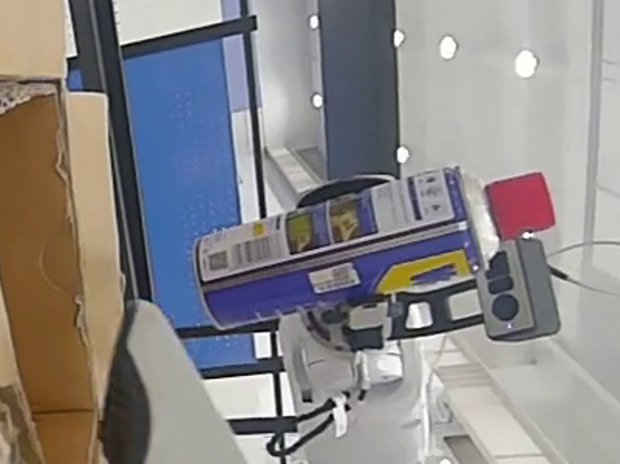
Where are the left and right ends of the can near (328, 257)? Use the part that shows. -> (199, 288) and (475, 221)
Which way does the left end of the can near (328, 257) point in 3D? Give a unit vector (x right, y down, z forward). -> [-0.95, 0.25, 0.16]
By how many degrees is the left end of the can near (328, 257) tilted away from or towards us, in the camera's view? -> Away by 9 degrees
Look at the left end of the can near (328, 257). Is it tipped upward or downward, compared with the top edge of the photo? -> Down
